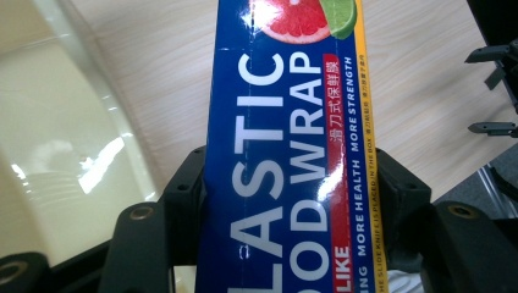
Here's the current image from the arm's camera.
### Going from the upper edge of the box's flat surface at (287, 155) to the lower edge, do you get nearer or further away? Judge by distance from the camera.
nearer

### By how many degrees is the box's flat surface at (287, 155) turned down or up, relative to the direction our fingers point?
32 degrees up

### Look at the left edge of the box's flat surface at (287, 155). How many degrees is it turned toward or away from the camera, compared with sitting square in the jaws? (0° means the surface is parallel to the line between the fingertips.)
2 degrees away from the camera

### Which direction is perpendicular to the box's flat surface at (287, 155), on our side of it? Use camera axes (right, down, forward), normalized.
(-0.04, -0.25, -0.97)

